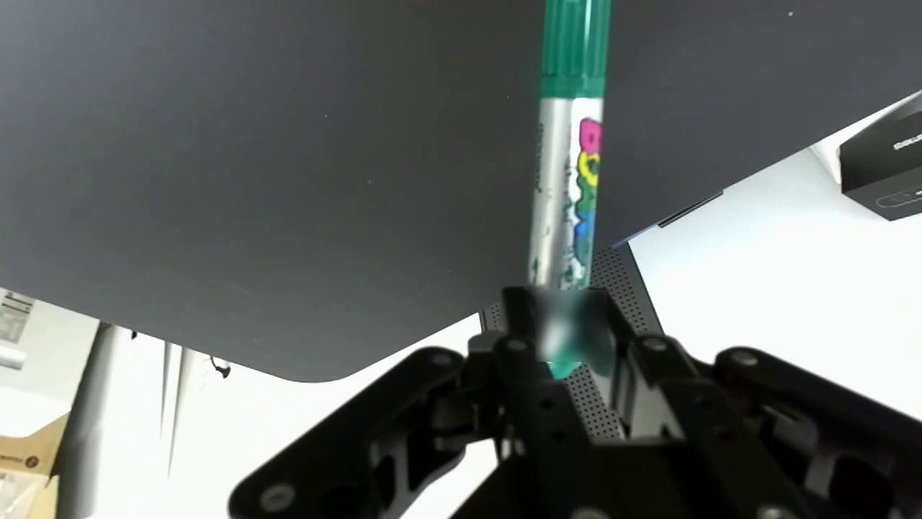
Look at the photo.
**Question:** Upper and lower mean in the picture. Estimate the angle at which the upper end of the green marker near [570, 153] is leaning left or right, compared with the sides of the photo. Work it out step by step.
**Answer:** Ends: upper [580, 0]; lower [560, 290]
Result: right by 4°

